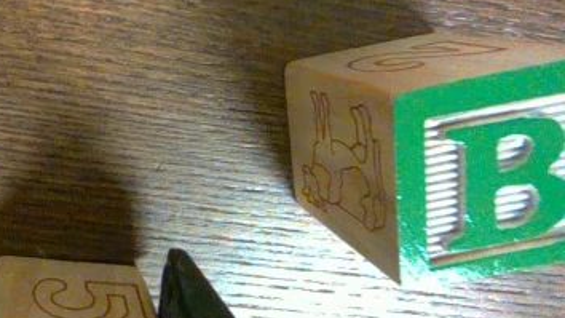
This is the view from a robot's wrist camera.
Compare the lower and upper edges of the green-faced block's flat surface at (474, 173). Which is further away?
Lower

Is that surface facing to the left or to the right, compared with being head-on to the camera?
Right

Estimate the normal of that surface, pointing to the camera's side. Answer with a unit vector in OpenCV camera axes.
(0.41, 0.31, -0.86)

